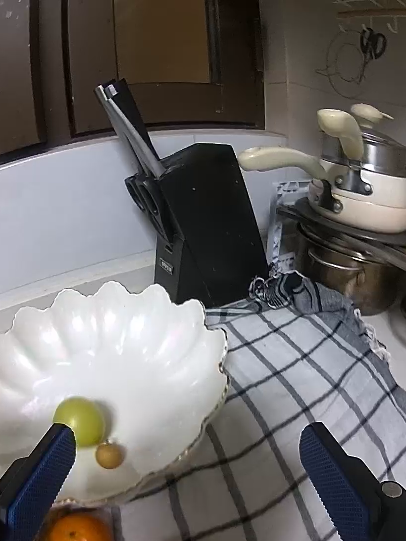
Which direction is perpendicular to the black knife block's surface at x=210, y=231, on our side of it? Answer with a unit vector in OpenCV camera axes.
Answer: x=0.47, y=0.38, z=-0.80
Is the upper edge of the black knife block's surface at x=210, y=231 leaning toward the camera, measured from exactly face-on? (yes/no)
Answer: yes
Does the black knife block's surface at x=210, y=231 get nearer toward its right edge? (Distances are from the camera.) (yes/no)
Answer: no
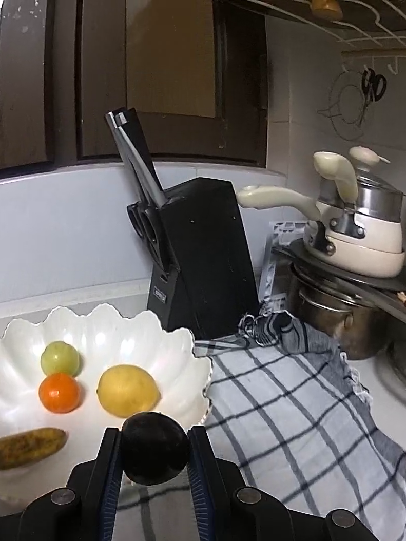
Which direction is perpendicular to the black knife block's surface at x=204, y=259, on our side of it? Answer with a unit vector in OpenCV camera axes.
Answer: x=0.46, y=0.30, z=-0.83
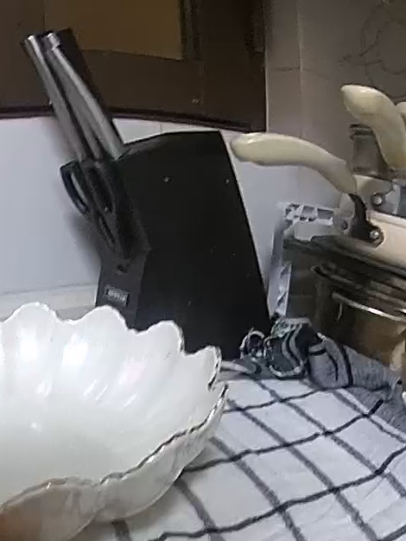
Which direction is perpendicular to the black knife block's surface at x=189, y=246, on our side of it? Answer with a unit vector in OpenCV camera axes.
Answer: x=0.54, y=0.18, z=-0.82
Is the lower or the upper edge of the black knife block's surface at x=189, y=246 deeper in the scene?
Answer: lower
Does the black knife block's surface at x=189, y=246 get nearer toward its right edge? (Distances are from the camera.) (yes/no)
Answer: no
